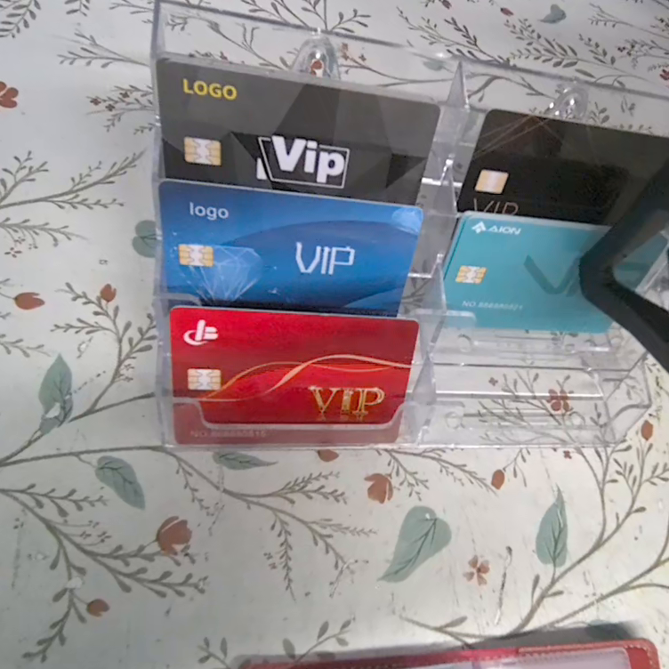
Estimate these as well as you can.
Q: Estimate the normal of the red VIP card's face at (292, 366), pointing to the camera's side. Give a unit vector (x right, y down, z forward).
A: [0.08, 0.51, -0.85]
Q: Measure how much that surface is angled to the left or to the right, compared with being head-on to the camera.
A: 2° to the right.
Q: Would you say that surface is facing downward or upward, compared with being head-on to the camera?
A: Downward.
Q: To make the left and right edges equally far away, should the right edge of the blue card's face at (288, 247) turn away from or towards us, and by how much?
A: Turn it 1° towards us.
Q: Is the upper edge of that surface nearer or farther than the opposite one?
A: Nearer.
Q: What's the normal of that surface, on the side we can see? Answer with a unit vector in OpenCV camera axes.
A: [0.08, 0.70, -0.71]
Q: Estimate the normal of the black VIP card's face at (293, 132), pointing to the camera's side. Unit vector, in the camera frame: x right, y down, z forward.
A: [0.07, 0.73, -0.68]
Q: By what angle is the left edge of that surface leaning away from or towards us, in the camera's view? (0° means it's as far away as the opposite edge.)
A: 1° towards us.
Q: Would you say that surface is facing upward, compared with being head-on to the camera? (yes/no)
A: No.
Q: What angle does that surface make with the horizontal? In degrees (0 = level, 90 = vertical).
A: 76°.
